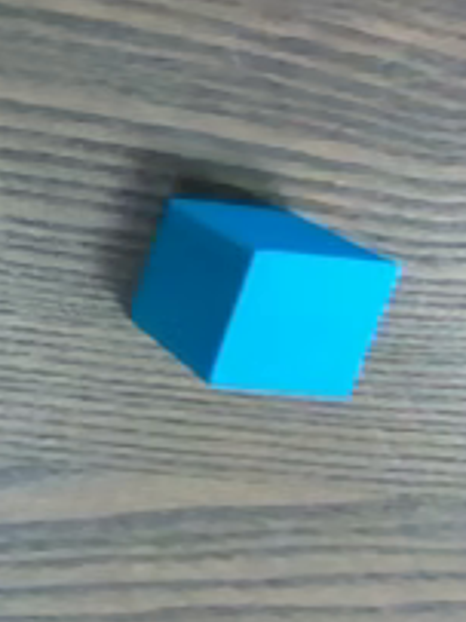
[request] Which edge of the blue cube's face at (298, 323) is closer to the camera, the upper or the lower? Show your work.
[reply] Normal (right, down, forward): [0.53, 0.38, -0.76]
Result: The upper edge.
